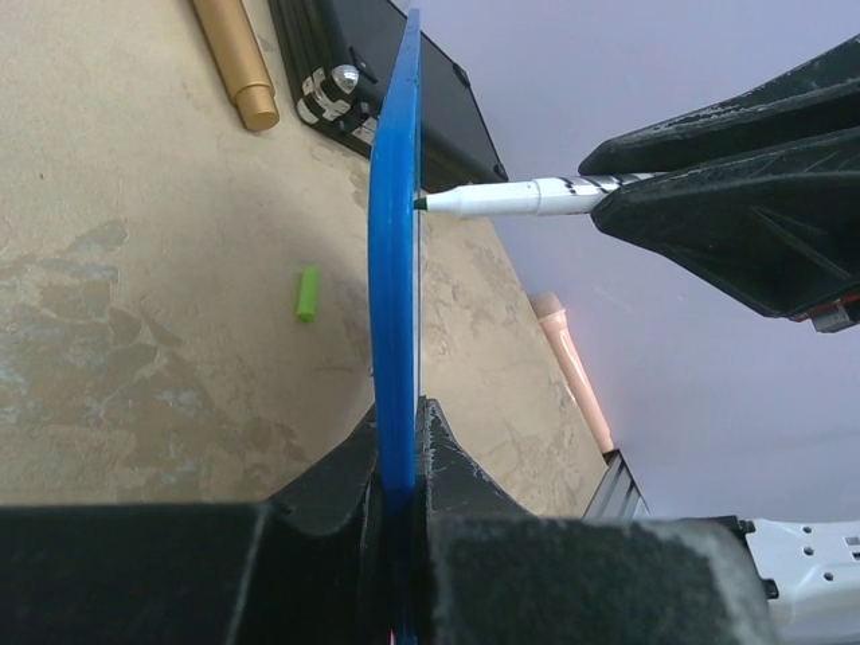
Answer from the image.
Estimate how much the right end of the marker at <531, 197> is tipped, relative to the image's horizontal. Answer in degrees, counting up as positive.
6
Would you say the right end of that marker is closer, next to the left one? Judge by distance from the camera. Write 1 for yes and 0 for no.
0
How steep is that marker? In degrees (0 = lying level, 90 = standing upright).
49 deg.
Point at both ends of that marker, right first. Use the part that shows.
<655, 184> and <416, 209>
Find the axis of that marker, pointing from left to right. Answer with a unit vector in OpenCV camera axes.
x=0.98, y=-0.14, z=0.12
